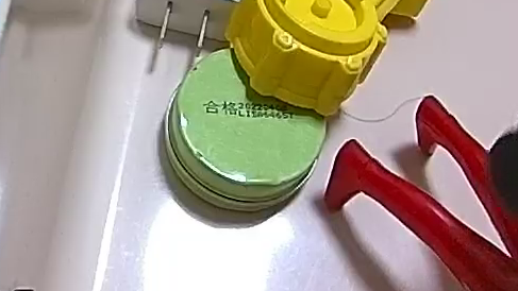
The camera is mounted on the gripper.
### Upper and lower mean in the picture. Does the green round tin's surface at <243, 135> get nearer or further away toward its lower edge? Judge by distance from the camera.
nearer

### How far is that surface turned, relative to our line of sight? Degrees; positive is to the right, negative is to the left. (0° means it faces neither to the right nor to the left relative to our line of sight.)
13

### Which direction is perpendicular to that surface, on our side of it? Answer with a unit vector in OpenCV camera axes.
x=0.23, y=-0.40, z=-0.89

